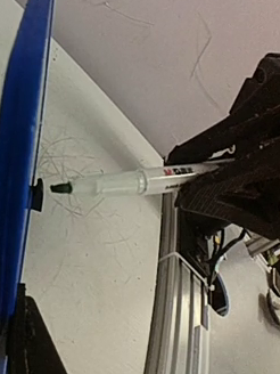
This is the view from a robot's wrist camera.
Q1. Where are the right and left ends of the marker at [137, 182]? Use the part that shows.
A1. [223, 169] and [50, 191]

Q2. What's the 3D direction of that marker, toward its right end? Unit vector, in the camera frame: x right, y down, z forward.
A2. x=0.84, y=-0.10, z=0.53

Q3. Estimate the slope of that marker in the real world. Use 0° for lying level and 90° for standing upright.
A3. 30 degrees

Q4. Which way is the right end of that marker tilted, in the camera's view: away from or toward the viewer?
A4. Away

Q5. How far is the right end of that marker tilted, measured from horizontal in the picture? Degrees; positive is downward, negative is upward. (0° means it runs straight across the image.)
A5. -7

